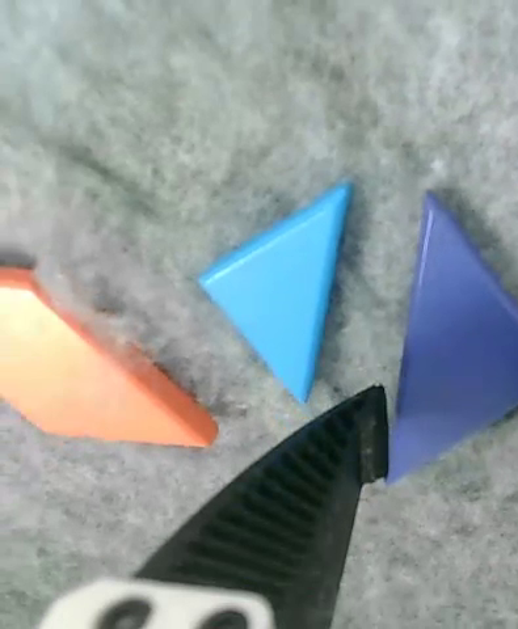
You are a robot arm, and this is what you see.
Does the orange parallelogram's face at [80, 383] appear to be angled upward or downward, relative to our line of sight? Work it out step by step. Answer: Normal (right, down, forward): [-0.23, 0.38, -0.90]
Result: down
